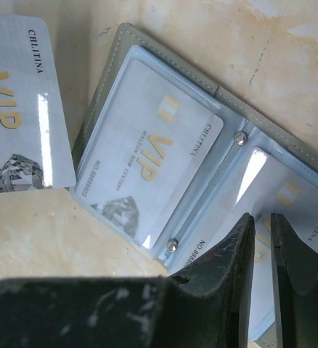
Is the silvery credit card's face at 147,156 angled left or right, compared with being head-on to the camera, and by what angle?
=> Left by 35 deg.
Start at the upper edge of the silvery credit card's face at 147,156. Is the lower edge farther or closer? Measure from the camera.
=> Farther.
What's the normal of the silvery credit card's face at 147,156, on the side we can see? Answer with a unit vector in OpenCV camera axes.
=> x=-0.53, y=0.21, z=-0.82
